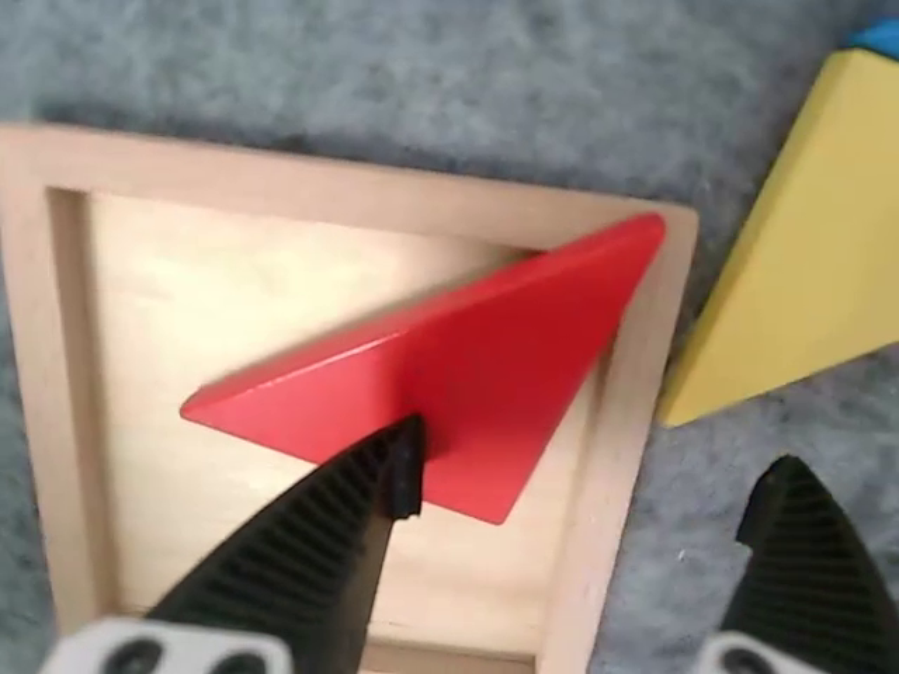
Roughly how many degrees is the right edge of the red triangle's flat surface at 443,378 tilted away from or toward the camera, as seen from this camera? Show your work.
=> Normal (right, down, forward): x=-0.04, y=0.46, z=-0.89
Result: toward by 3°
